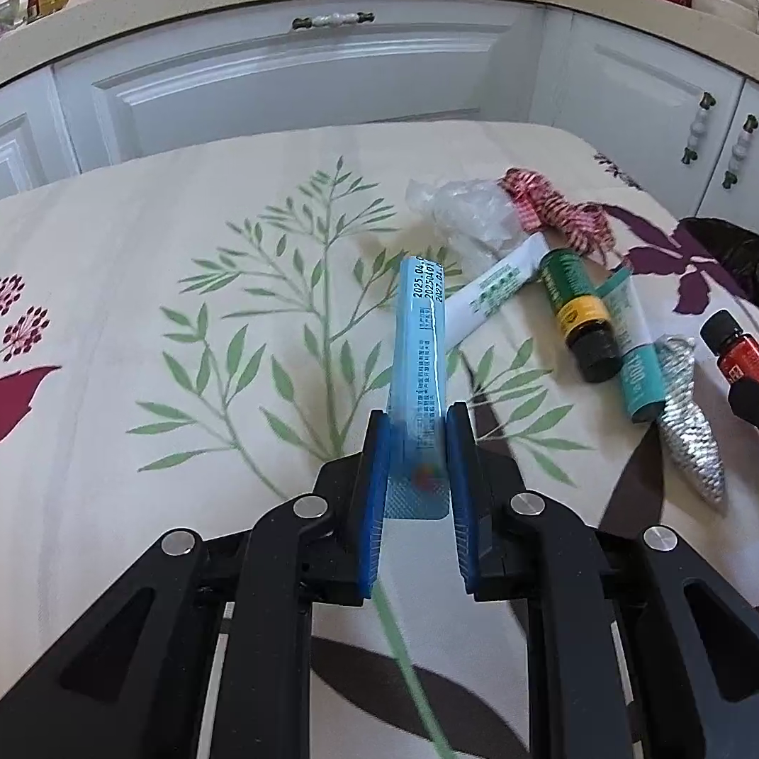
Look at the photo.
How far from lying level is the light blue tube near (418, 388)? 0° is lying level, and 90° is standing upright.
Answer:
10 deg
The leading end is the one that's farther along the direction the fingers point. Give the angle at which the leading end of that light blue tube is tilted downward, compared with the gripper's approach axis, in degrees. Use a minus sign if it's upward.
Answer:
-40
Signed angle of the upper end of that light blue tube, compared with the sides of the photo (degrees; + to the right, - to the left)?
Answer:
1
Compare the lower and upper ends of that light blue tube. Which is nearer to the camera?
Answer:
the lower end
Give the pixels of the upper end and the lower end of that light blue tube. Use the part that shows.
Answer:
(420, 256) and (417, 519)
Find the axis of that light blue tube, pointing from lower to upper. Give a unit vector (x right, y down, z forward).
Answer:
[0.06, -0.89, 0.45]
